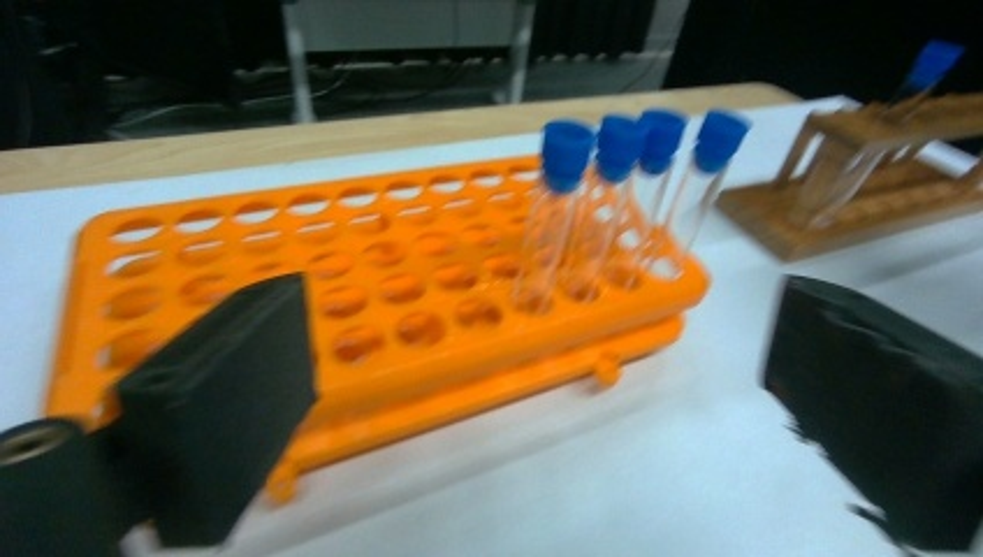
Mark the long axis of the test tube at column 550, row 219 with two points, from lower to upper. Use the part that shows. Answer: column 529, row 312 and column 573, row 121
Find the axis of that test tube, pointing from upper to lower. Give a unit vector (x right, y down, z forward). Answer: (-0.10, 0.72, 0.68)
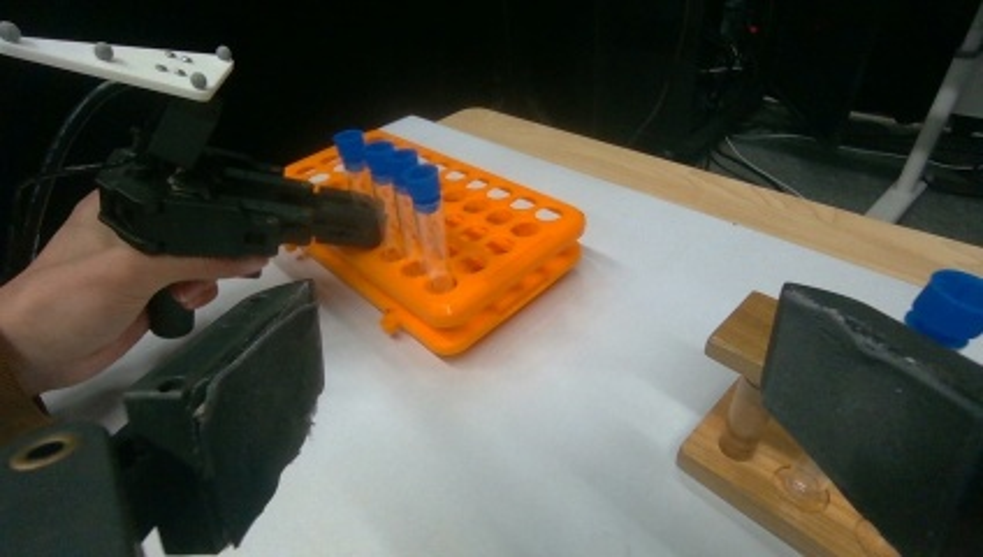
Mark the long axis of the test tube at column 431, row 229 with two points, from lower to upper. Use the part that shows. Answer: column 441, row 292 and column 420, row 165
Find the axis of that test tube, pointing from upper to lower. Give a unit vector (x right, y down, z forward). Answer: (0.05, 0.73, 0.68)
